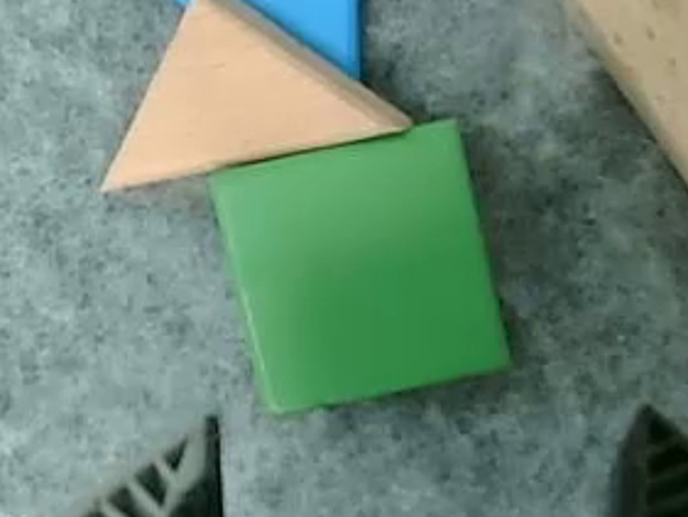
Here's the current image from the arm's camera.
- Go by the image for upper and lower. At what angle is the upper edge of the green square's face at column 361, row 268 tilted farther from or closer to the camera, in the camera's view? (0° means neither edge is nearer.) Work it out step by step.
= Normal (right, down, forward): [-0.09, 0.05, -0.99]
Result: 3° closer
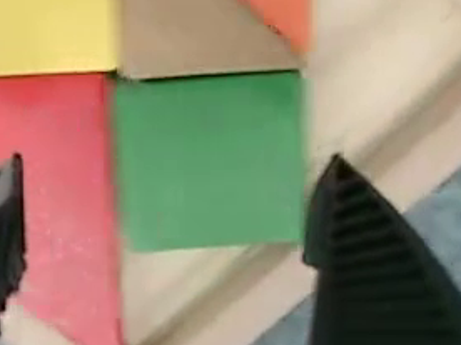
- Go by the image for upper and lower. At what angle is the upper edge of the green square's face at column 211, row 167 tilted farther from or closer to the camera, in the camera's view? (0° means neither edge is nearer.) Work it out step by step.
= Normal (right, down, forward): [0.11, 0.46, -0.88]
Result: 27° closer
